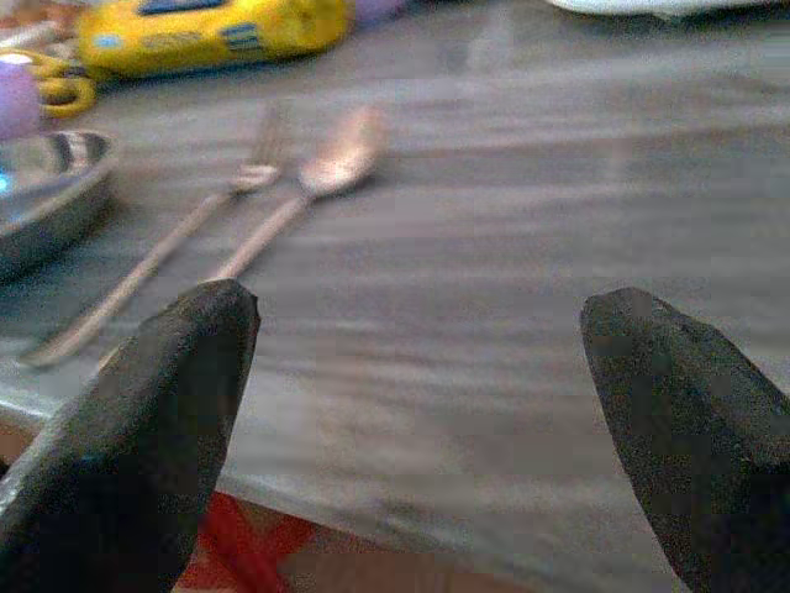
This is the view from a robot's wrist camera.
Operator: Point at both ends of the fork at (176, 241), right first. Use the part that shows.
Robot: (300, 128) and (33, 372)
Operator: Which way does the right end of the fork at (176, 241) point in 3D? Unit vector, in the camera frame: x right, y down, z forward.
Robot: [0.35, -0.66, 0.66]
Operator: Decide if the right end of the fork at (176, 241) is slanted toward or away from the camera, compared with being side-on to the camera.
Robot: away from the camera
